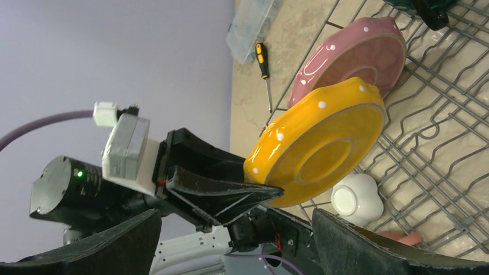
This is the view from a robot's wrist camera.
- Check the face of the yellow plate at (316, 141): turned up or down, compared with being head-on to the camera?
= down
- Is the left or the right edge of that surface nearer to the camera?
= left
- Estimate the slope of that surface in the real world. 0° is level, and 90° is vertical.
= 89 degrees
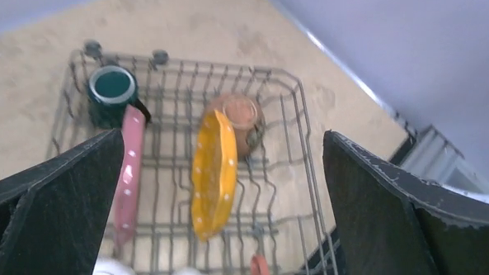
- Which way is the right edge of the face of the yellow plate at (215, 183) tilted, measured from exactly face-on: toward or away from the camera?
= toward
